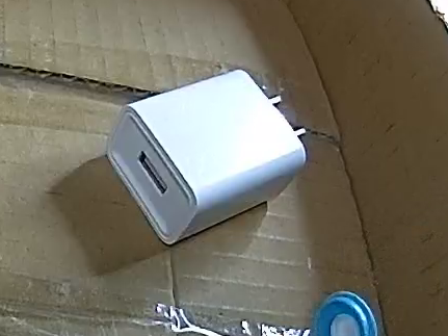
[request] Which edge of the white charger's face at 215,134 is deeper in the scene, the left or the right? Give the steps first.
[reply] Normal (right, down, forward): [0.45, -0.55, -0.70]
Result: the right edge
